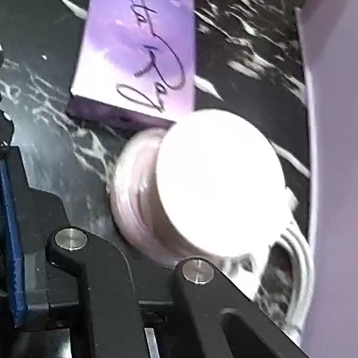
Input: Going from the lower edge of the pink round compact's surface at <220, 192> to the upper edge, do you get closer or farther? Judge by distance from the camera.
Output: Farther
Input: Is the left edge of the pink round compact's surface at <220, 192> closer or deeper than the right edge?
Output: Closer
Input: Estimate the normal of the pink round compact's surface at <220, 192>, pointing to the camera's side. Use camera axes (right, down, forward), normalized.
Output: [0.38, -0.33, -0.87]
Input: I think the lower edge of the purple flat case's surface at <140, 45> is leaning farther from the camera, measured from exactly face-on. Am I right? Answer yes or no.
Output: No
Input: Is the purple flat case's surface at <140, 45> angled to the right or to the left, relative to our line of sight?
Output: Right
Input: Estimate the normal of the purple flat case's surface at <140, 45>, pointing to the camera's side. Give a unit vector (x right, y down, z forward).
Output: [0.39, -0.34, -0.86]
